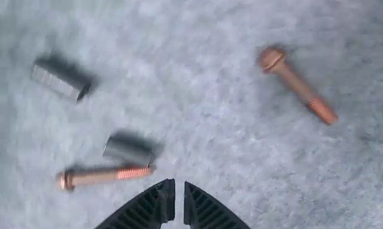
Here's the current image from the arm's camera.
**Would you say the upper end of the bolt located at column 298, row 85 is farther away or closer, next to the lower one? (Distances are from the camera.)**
Closer.

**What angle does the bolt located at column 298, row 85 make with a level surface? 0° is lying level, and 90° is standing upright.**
7°.

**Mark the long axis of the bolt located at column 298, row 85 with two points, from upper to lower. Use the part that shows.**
column 264, row 50 and column 334, row 122

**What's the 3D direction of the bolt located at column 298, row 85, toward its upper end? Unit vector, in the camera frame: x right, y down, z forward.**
(-0.76, -0.59, -0.29)

